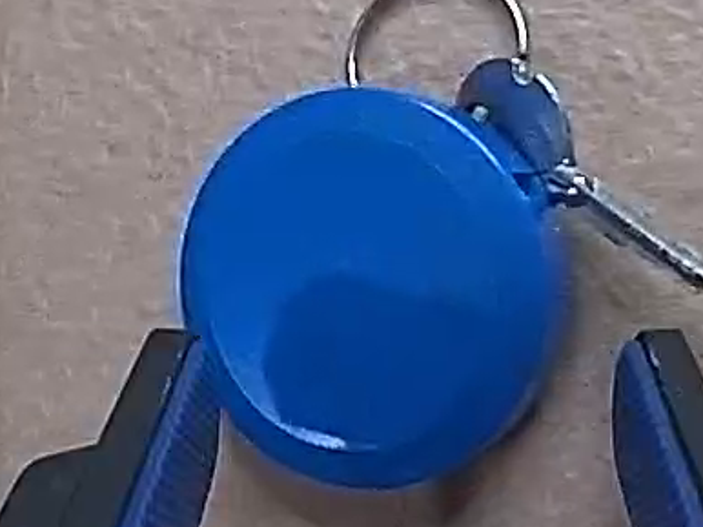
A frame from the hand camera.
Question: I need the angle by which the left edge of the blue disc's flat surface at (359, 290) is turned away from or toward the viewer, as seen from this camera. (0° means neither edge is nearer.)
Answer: 23 degrees away.

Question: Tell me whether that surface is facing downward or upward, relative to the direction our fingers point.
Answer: Up.

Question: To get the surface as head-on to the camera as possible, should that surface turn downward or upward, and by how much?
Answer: Turn it 4 degrees up.

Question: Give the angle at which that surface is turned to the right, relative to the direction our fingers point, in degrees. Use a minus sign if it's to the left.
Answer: -22

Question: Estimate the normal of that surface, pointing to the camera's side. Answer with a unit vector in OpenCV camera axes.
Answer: x=-0.40, y=0.05, z=-0.91

